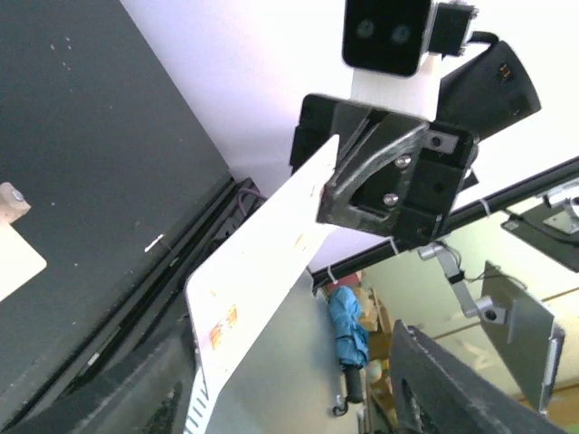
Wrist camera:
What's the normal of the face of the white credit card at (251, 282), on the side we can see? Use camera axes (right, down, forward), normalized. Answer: (0.90, 0.28, -0.33)
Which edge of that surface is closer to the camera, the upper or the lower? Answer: the upper edge
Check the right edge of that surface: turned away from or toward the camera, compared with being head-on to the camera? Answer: away from the camera
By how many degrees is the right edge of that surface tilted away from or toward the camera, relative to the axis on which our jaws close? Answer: away from the camera by 65°
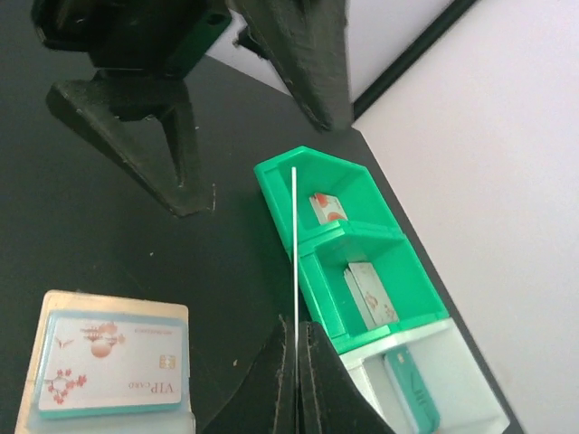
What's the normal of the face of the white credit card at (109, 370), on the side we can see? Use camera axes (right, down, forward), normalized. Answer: (0.60, -0.54, -0.58)
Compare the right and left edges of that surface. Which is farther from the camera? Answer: the right edge
